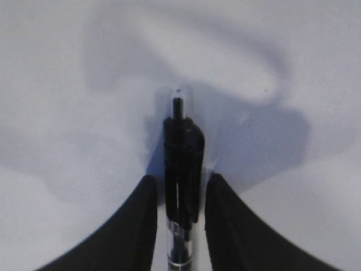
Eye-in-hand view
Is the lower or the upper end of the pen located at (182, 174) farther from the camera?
lower
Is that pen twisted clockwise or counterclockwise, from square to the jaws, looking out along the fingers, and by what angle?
0°
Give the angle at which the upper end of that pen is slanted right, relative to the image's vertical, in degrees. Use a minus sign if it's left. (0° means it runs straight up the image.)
1
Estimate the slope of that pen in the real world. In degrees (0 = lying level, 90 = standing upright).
4°
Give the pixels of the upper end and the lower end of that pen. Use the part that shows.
(183, 90) and (180, 270)
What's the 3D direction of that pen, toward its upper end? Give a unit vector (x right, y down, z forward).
[0.01, -0.93, -0.37]
